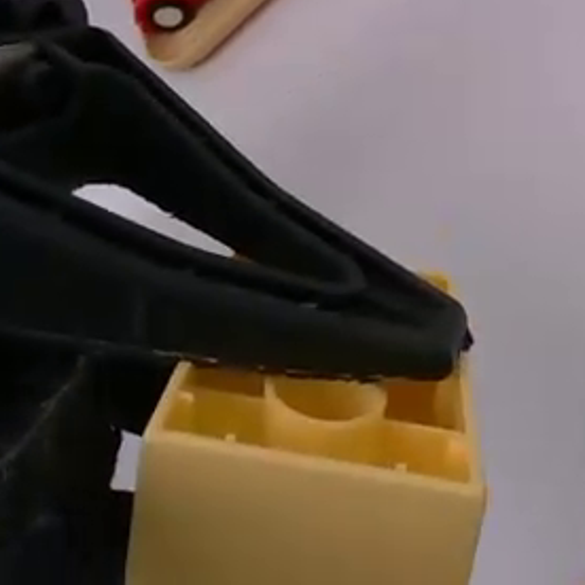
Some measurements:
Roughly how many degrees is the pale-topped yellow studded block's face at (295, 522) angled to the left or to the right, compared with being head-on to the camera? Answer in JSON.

{"direction": "left", "degrees": 5}

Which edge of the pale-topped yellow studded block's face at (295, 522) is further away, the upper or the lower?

lower

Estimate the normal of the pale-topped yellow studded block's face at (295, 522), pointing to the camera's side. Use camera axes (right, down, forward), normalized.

(-0.07, 0.47, -0.88)

